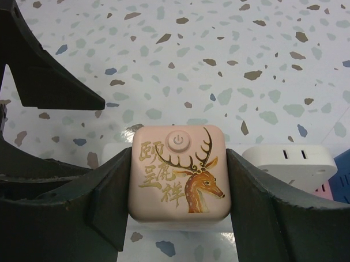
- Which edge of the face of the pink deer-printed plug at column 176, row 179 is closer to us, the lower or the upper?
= The lower edge.
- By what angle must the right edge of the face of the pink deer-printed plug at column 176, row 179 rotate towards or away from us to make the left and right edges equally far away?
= Turn it 2 deg away from us.
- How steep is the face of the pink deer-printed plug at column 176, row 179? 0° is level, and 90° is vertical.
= 2 deg.
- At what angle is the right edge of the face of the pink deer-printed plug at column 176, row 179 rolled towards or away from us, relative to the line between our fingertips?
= 0 deg.
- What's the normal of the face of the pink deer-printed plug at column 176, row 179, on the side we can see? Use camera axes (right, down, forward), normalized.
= (-0.04, -0.44, -0.90)
